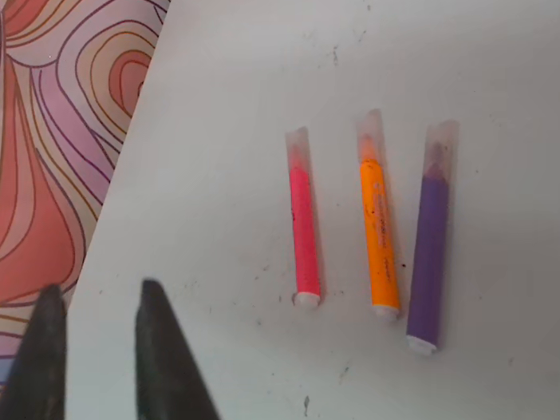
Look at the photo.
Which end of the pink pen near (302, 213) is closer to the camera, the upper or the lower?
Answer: Lower.
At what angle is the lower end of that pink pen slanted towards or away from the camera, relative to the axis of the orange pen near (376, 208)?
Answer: Towards by 1 degree.
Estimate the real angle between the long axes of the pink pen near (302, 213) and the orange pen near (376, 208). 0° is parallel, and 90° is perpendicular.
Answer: 4 degrees.
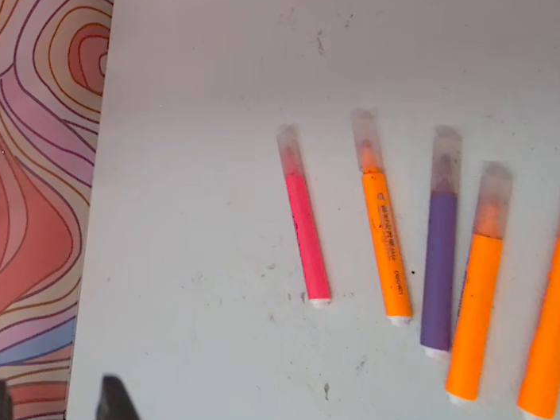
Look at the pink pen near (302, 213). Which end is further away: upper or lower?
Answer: Upper.
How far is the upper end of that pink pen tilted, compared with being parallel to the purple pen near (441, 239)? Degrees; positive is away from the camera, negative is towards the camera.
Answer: 11
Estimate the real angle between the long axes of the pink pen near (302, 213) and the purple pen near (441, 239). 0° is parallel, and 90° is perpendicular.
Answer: 20 degrees.
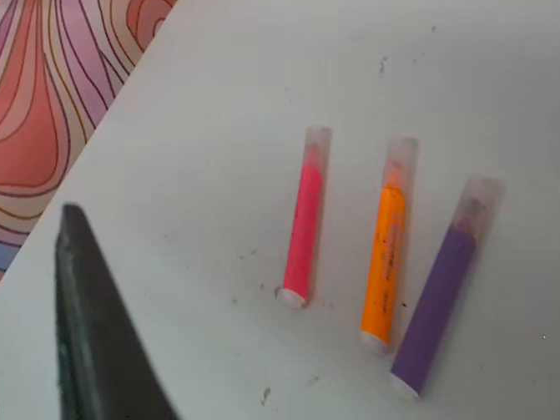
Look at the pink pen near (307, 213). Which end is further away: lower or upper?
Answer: Upper.
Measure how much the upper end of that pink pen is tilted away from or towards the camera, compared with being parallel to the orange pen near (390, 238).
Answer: Away by 2 degrees.
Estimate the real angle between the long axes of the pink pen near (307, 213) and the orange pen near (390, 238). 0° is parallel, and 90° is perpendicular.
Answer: 4 degrees.
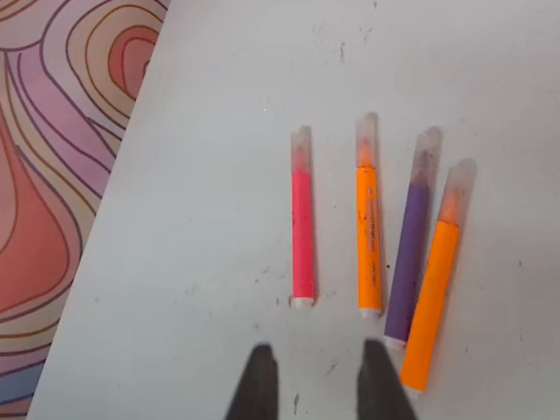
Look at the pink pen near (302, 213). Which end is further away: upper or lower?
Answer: Upper.
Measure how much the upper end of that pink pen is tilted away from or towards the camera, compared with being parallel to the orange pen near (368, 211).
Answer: Away by 2 degrees.
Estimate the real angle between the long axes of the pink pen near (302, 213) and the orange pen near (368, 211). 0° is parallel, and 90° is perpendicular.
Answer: 4 degrees.
